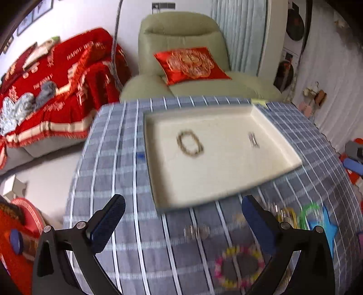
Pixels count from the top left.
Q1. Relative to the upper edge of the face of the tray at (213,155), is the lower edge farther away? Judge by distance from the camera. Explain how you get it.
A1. Normal (right, down, forward): (0.02, -0.69, -0.73)
Result: No.

